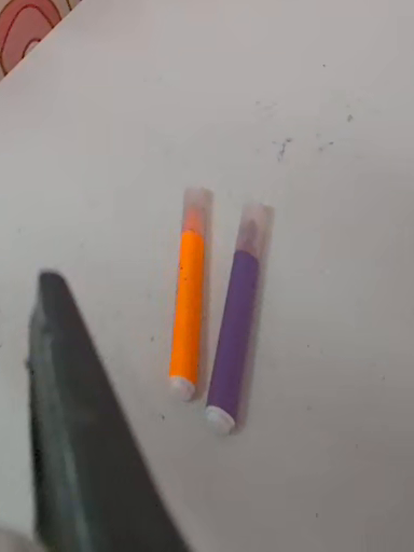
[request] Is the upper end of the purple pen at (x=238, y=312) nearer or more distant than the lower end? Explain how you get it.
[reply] Ends: upper (x=255, y=202); lower (x=219, y=432)
Axis, lower to upper (right, down, forward): [0.23, -0.80, 0.55]
Result: More distant.
